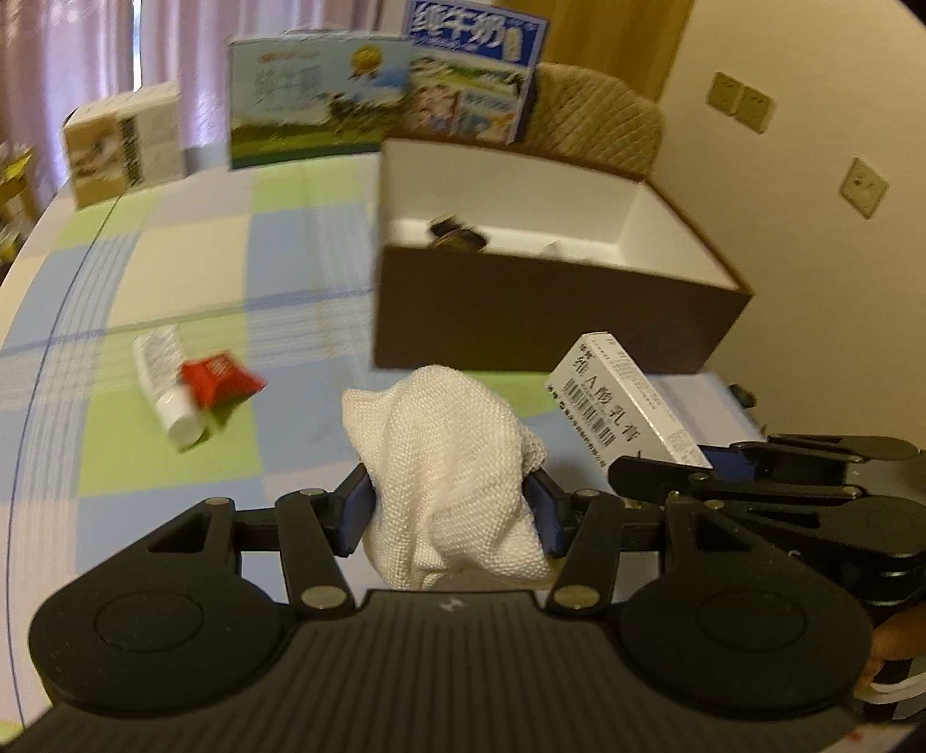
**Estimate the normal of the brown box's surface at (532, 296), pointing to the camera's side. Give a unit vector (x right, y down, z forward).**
(0.15, 0.76, -0.63)

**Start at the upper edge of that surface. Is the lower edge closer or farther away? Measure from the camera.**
farther away

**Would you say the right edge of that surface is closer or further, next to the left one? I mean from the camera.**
further

